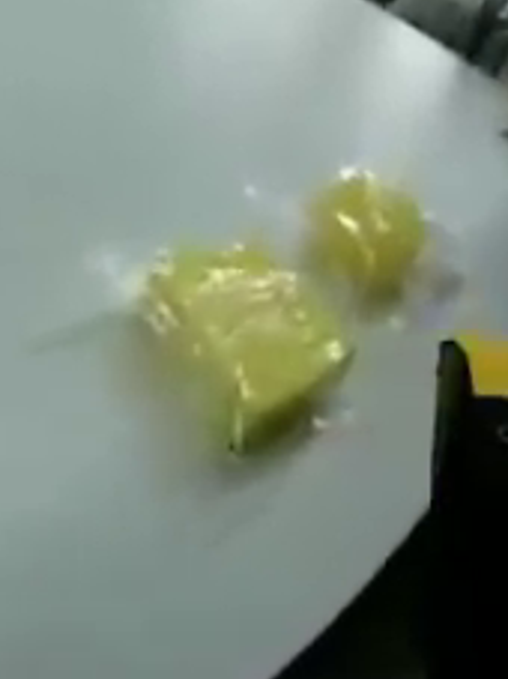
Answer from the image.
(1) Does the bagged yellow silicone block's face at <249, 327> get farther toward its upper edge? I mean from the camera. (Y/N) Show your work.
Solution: Normal (right, down, forward): (0.45, -0.55, -0.71)
Result: Y
